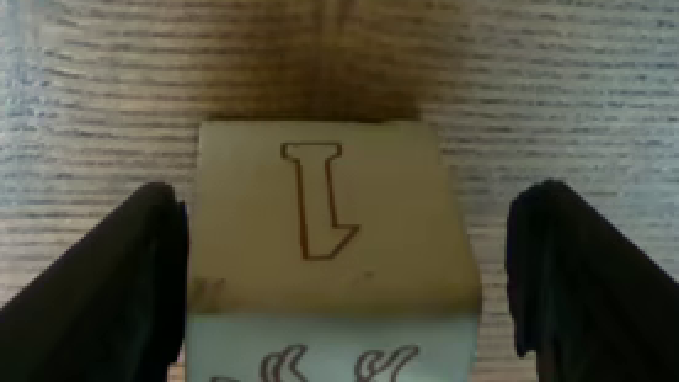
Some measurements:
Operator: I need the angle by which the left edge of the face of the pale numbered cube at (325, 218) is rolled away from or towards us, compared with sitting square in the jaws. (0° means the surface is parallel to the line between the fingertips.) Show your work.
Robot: Normal (right, down, forward): x=0.10, y=-0.69, z=-0.72
Line between the fingertips: x=1.00, y=0.01, z=-0.02
Result: towards us by 6 deg
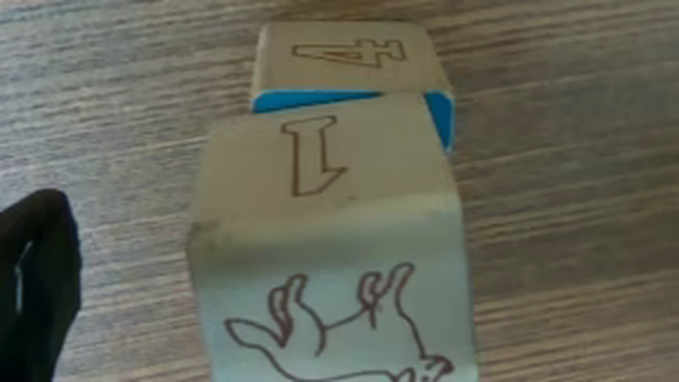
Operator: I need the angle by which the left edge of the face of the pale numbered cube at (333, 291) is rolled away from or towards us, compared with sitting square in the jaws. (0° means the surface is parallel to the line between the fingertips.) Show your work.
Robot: Normal (right, down, forward): x=0.03, y=0.44, z=-0.90
Line between the fingertips: x=1.00, y=0.02, z=-0.07
Result: towards us by 6 deg
